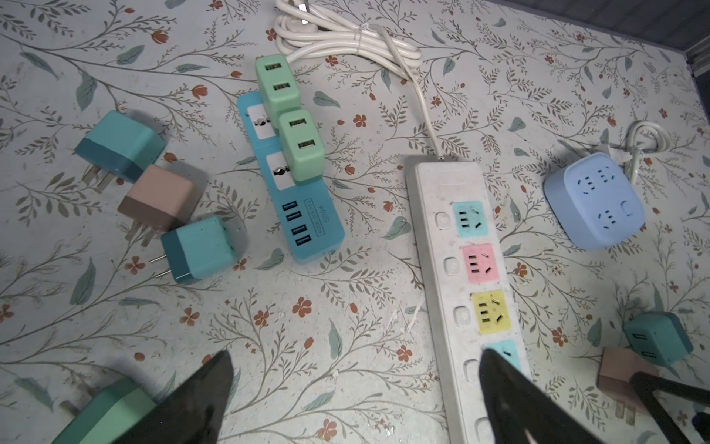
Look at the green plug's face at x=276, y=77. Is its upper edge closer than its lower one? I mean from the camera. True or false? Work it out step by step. Normal (right, down, forward): [0.18, -0.25, -0.95]
Result: False.
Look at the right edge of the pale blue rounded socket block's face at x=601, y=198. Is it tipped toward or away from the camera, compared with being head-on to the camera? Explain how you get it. Normal (right, down, forward): [0.18, -0.25, -0.95]
Result: Away.
